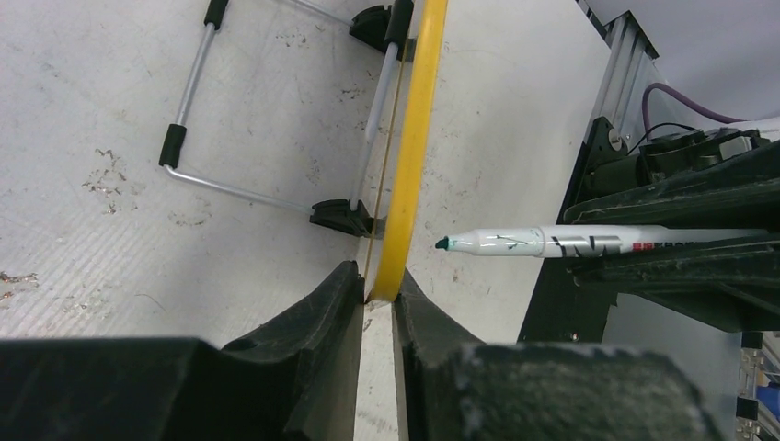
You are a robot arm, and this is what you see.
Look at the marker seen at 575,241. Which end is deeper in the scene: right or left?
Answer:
Right.
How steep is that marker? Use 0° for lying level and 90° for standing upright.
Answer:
23 degrees.
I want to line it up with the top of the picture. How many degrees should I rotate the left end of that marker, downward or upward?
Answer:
Turn it up by 2 degrees.
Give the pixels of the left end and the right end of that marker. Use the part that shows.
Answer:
435,245 and 766,235
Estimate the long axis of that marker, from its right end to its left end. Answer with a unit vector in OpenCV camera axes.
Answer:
[-0.99, 0.02, -0.17]
